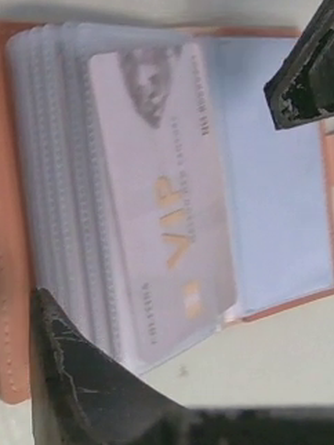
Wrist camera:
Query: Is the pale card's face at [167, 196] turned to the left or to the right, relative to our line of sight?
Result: right
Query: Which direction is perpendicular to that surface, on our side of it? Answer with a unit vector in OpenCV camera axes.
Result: [0.80, -0.02, -0.60]
